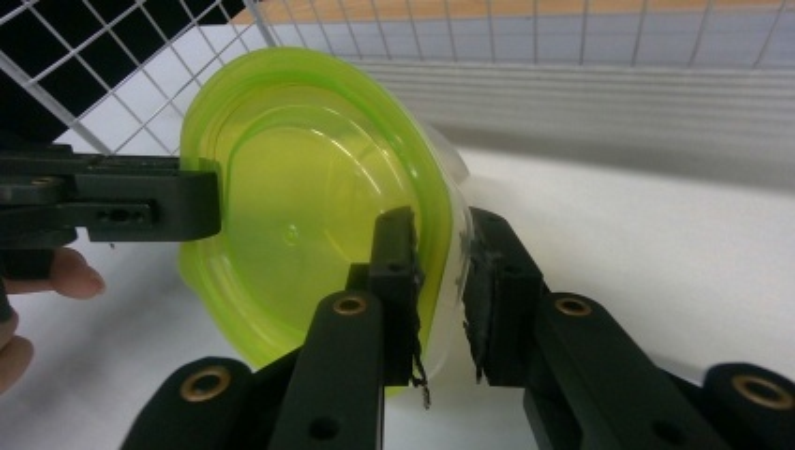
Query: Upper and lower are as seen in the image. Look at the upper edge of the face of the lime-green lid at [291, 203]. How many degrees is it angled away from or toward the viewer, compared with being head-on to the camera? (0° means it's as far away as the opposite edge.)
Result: toward by 7°
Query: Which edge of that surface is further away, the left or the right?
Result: left
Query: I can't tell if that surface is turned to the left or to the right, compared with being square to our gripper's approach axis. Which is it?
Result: left
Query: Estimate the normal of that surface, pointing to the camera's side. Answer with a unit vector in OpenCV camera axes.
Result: [-0.27, 0.15, -0.95]
